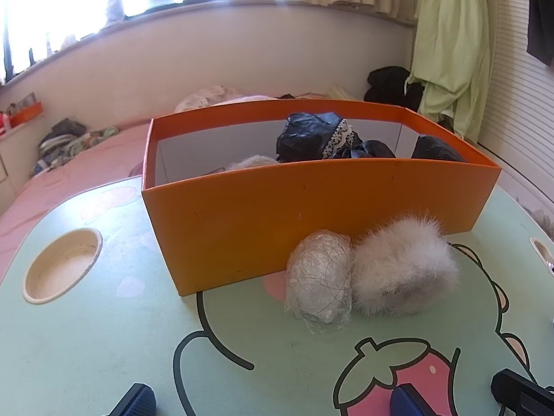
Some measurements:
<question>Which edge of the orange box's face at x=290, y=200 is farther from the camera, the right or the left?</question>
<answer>right</answer>
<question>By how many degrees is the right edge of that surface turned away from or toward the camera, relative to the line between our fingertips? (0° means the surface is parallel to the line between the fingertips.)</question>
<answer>away by 17 degrees</answer>
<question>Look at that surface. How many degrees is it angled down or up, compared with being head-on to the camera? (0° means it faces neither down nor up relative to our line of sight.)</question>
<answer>down by 37 degrees</answer>
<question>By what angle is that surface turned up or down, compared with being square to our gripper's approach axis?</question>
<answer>down by 42 degrees</answer>
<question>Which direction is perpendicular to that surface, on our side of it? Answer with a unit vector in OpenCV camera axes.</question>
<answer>x=0.31, y=0.58, z=-0.76</answer>
